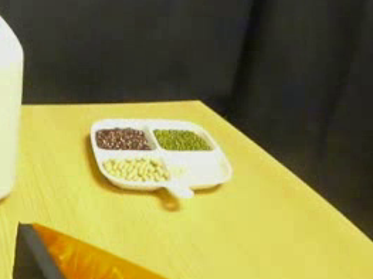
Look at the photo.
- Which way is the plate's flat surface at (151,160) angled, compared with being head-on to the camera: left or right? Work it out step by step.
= Normal (right, down, forward): (0.19, -0.89, -0.42)
Result: right
